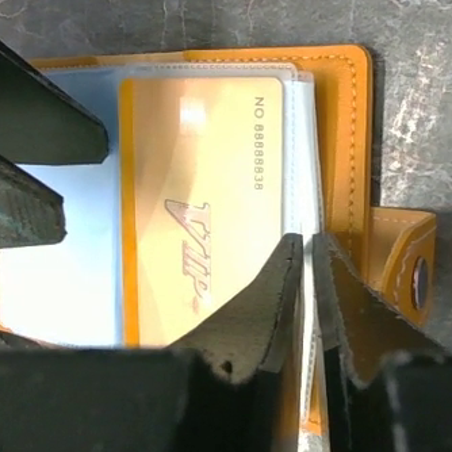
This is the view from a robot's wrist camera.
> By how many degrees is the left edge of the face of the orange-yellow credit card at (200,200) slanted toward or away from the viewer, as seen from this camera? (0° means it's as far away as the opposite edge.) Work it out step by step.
Normal (right, down, forward): (-0.56, 0.18, -0.81)
Result: Away from the viewer by 37 degrees
